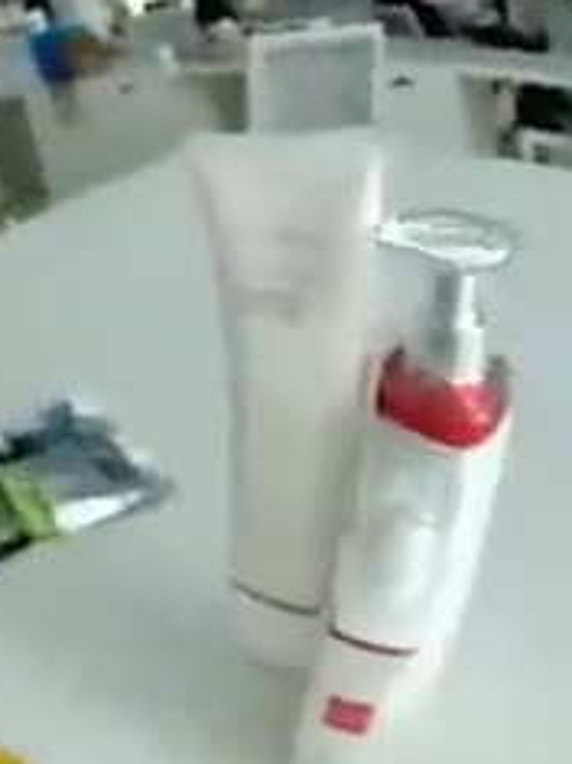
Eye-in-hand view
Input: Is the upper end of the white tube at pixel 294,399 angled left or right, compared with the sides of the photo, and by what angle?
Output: Right by 3 deg.
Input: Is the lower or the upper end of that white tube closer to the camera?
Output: The upper end.
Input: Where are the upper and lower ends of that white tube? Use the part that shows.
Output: 283,133 and 258,663
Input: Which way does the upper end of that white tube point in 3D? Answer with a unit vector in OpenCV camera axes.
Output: x=0.04, y=-0.90, z=-0.43
